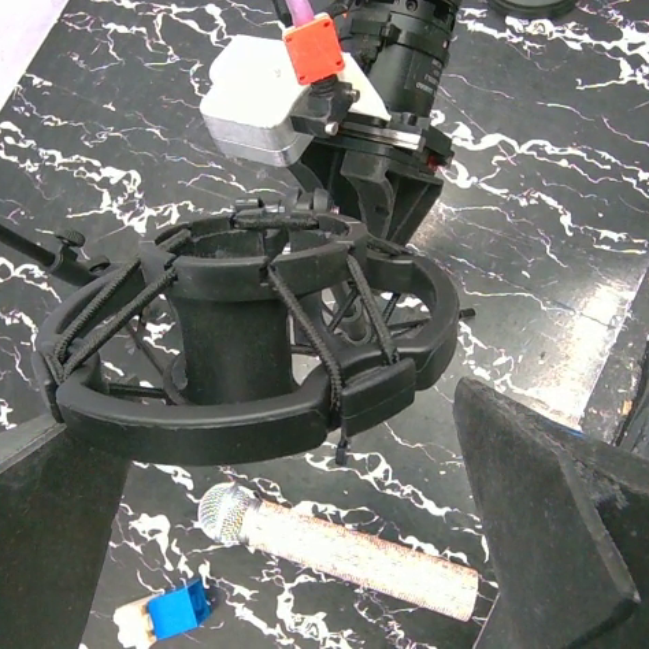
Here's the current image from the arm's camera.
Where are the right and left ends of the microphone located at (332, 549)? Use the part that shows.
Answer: (476, 599) and (200, 502)
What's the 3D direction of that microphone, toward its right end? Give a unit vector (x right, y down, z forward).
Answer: (0.95, 0.26, -0.16)
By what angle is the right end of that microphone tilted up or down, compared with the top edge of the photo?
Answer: down by 19 degrees
